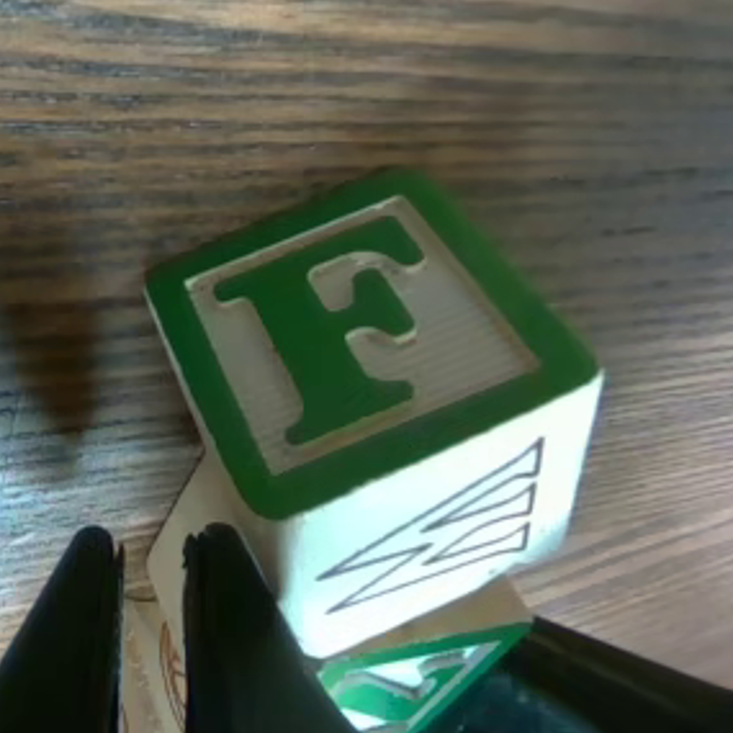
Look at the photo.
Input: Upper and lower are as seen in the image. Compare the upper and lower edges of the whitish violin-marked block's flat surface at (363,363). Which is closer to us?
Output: Lower
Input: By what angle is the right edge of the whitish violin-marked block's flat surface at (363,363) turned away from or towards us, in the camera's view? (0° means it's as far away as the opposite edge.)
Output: 2° away
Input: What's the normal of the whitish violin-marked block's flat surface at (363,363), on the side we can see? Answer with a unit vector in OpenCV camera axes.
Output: [0.03, -0.46, -0.89]
